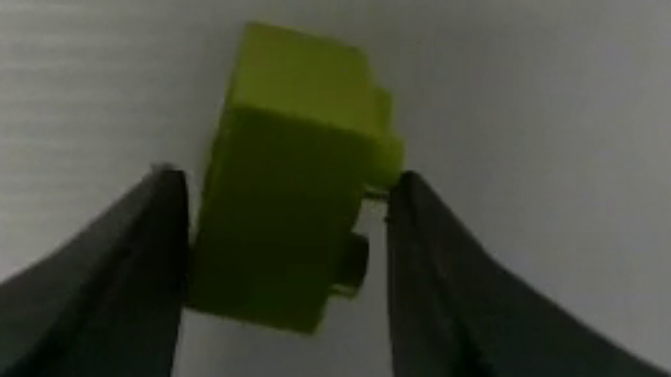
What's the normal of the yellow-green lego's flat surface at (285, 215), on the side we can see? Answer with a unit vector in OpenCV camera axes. x=-0.01, y=0.47, z=-0.88
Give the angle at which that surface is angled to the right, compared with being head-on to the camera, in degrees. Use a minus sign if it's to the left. -4
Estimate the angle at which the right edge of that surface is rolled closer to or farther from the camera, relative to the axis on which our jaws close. closer to the camera by 1°
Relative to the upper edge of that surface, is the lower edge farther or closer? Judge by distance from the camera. farther
